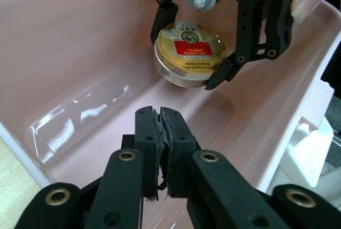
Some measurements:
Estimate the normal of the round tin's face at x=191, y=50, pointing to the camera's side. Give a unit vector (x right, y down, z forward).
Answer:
x=0.24, y=-0.45, z=-0.86
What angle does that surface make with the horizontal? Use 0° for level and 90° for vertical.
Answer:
5 degrees
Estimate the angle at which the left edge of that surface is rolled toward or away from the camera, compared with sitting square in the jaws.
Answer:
6 degrees toward
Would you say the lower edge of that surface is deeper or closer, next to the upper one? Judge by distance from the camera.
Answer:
closer
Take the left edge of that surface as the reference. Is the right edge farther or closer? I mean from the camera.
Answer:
farther
